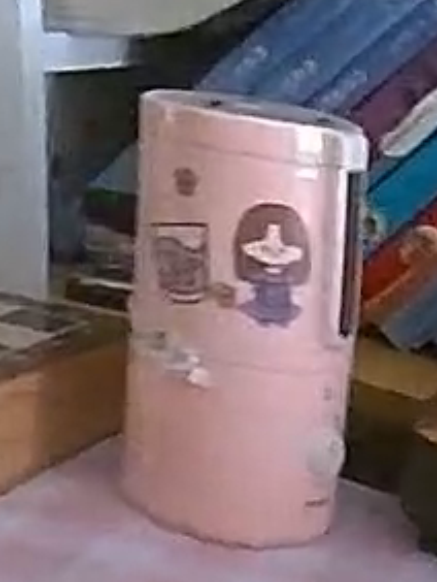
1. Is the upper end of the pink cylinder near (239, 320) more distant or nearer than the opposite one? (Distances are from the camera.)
Nearer.
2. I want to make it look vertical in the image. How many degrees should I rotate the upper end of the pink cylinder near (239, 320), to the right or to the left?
Turn it to the left by 3 degrees.
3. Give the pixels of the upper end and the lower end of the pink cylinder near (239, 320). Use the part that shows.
(247, 99) and (221, 542)
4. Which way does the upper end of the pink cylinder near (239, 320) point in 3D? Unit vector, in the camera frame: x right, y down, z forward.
x=0.10, y=-0.98, z=-0.20
